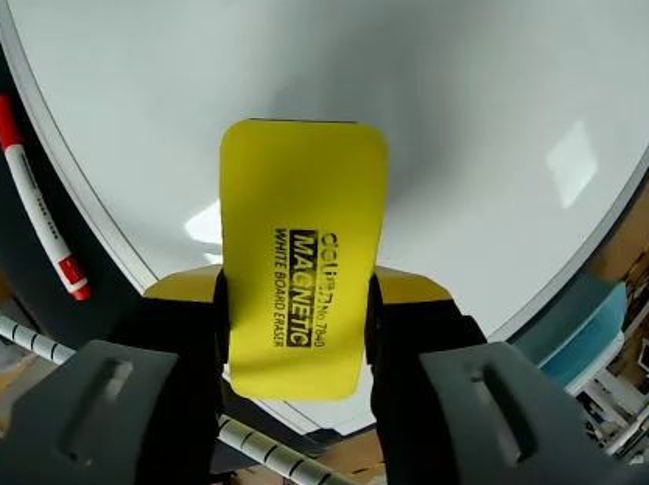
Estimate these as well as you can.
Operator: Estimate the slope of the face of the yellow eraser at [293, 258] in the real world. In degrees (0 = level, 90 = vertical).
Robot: 3°
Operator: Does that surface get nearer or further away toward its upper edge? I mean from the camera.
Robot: nearer
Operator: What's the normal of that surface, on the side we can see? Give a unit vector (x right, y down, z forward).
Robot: x=0.04, y=0.35, z=-0.94
